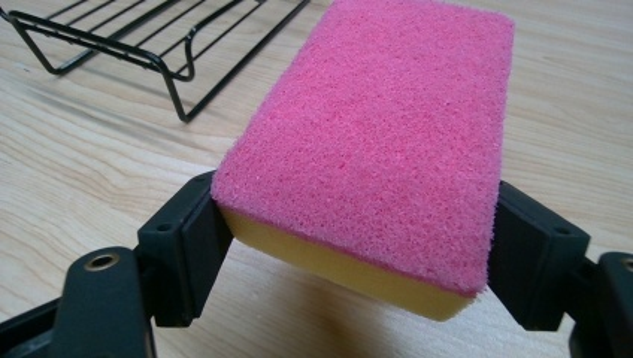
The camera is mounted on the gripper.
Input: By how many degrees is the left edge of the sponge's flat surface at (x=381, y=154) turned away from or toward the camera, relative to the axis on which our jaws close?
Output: away by 2 degrees
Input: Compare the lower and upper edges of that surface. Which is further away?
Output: upper
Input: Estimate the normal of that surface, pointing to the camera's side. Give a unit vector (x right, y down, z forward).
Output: [-0.03, -0.51, -0.86]
